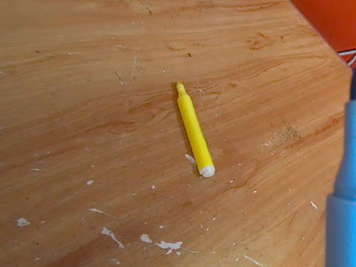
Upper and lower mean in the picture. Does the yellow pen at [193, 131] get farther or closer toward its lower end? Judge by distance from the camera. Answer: closer
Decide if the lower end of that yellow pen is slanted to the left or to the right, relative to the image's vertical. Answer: right
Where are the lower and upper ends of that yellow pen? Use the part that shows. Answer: [208, 177] and [177, 82]
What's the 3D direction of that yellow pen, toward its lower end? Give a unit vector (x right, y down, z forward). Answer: x=0.21, y=0.78, z=-0.59
